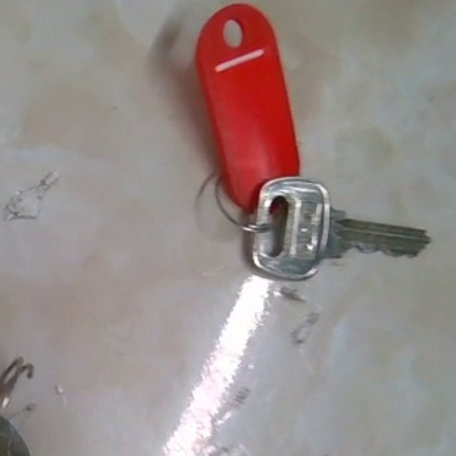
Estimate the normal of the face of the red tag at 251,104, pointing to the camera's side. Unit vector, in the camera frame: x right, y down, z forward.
x=0.56, y=-0.02, z=-0.83
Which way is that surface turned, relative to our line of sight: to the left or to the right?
Right.
